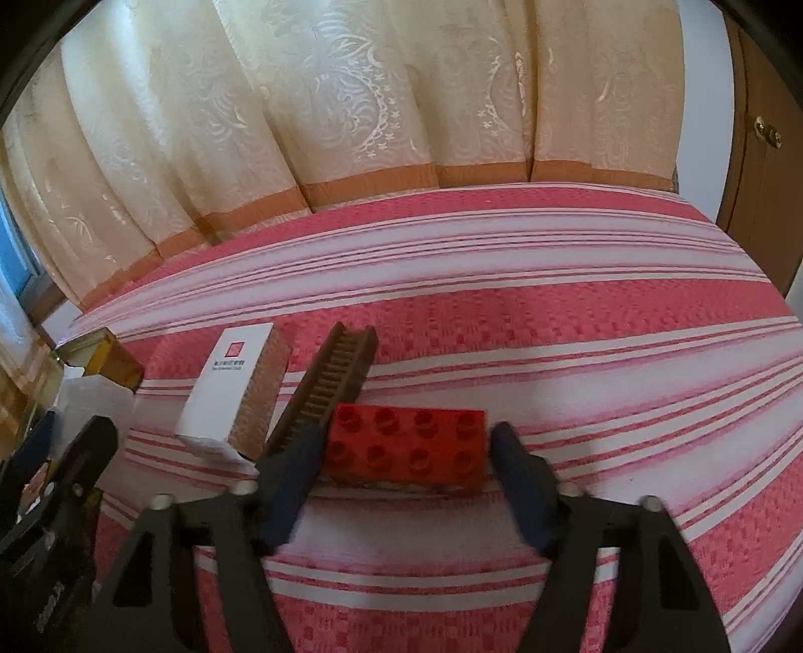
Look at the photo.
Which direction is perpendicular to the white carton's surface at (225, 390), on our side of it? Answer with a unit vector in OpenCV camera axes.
[-0.15, -0.70, -0.70]
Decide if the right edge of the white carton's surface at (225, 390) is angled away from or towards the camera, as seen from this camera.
towards
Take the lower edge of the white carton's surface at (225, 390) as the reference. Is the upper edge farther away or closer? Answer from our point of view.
farther away
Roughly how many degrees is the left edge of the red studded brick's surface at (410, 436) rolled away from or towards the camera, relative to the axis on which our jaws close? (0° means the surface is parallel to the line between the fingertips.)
away by 6°
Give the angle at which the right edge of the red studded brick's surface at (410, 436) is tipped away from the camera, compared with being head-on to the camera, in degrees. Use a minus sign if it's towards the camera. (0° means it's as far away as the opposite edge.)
-6
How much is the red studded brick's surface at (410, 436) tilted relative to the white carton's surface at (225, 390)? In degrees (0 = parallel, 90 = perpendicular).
4°
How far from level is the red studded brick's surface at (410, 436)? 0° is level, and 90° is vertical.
4°
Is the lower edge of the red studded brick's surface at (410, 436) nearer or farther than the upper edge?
nearer
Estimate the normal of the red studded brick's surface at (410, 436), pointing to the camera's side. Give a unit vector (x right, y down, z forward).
[-0.12, -0.66, -0.74]
